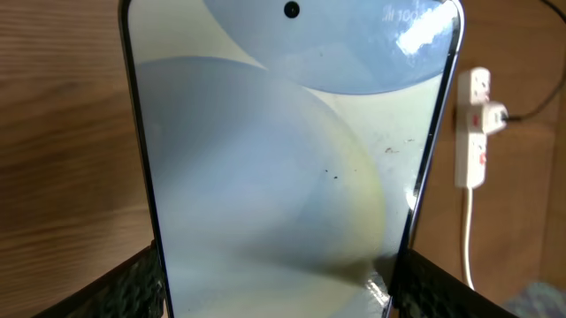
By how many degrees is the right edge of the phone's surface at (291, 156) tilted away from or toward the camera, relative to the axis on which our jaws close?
Away by 2 deg.
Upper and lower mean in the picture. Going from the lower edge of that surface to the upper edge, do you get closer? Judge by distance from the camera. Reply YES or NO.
YES
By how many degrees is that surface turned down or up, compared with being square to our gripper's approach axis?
Up by 6 deg.
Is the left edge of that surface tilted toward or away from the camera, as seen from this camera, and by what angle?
Toward by 4 deg.
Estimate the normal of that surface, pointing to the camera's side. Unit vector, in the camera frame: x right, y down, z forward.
x=0.04, y=0.34, z=-0.94
